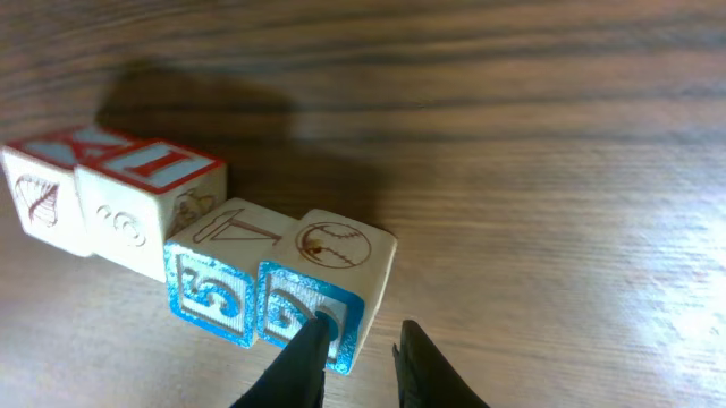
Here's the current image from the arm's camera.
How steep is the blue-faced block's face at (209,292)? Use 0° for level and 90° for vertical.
1 degree
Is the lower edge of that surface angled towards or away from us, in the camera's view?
Away
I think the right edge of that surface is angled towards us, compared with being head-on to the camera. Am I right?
Yep
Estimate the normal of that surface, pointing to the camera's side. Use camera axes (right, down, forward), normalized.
x=-0.32, y=0.39, z=-0.86
